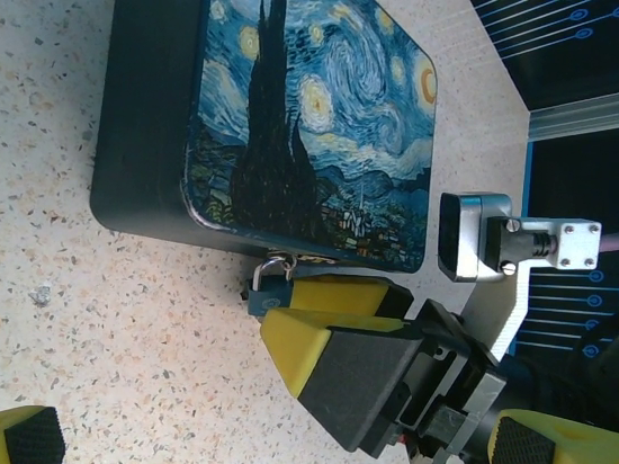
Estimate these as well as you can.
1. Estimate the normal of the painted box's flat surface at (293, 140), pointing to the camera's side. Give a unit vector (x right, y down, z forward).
[0.77, -0.03, -0.64]
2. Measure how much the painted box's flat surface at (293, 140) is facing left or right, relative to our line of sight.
Right by 49 degrees
